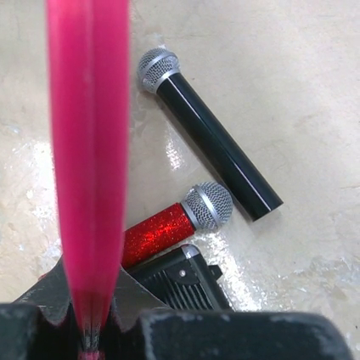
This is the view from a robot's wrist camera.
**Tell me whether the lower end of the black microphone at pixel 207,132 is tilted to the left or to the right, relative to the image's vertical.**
right

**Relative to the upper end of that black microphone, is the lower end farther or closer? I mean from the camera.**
closer

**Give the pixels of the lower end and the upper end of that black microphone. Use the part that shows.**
269,212 and 145,54

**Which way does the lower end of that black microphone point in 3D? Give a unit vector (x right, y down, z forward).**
[0.57, 0.80, -0.19]

